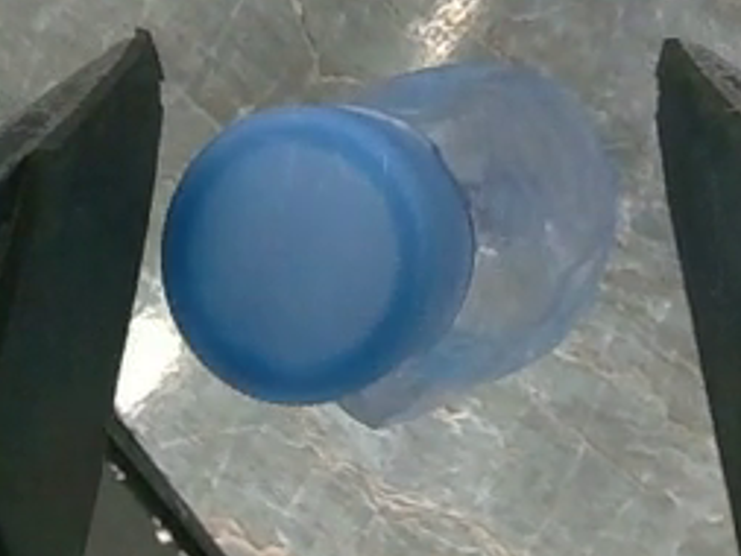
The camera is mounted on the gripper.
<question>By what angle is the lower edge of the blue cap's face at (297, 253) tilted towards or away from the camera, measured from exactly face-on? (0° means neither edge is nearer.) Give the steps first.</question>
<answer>Normal (right, down, forward): x=-0.21, y=0.05, z=-0.98
Result: away by 1 degree</answer>
